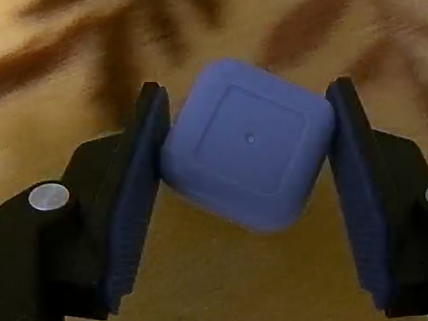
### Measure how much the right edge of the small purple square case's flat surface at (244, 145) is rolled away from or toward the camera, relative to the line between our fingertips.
4° away.

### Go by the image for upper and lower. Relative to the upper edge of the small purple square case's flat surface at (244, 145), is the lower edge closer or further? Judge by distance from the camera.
Closer.

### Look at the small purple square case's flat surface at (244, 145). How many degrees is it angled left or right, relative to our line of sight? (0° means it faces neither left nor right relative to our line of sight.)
5° right.

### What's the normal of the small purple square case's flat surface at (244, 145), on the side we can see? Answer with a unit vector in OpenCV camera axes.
(0.03, -0.17, -0.98)

